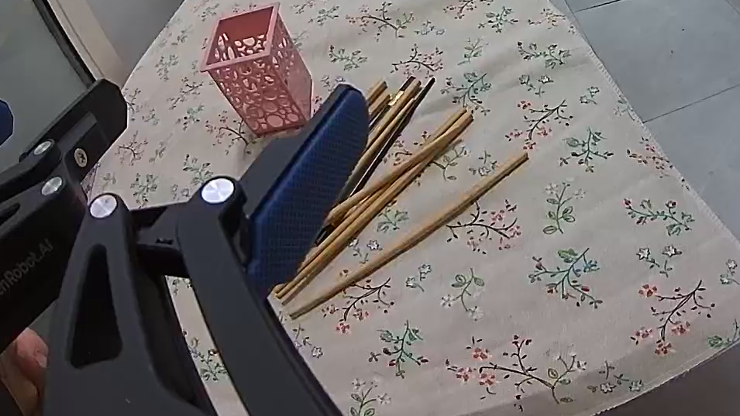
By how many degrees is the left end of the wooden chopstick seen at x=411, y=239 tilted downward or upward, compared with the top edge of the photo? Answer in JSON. {"direction": "down", "degrees": 34}
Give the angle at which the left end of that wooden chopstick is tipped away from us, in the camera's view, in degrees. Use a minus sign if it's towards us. 1
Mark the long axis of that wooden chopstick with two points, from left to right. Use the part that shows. x=291, y=316 and x=528, y=153
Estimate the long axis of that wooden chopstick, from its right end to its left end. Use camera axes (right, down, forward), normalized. (-0.82, 0.57, 0.04)
